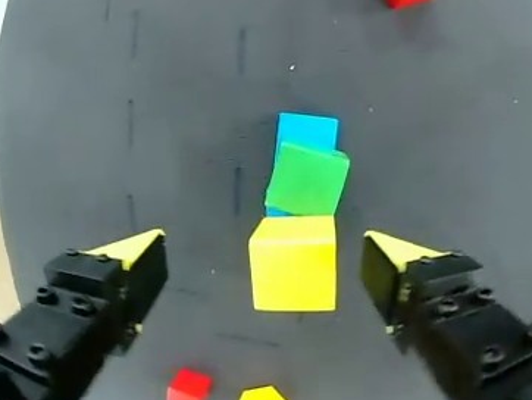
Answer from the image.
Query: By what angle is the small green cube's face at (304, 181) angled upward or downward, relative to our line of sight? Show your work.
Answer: Normal (right, down, forward): [-0.18, 0.24, -0.95]
Result: 11 deg down
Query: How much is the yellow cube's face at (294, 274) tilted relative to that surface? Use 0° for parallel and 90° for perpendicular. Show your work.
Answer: Normal (right, down, forward): [-0.17, 0.25, -0.95]
Other normal: [-0.18, 0.24, -0.95]
Result: 1 deg
